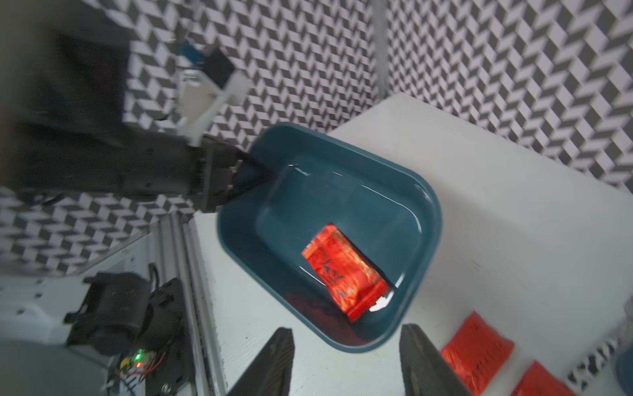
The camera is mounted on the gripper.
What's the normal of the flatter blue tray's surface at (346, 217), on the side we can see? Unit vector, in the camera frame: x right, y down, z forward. x=-0.38, y=-0.33, z=-0.86
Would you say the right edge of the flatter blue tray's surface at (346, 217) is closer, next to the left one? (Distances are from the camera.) yes
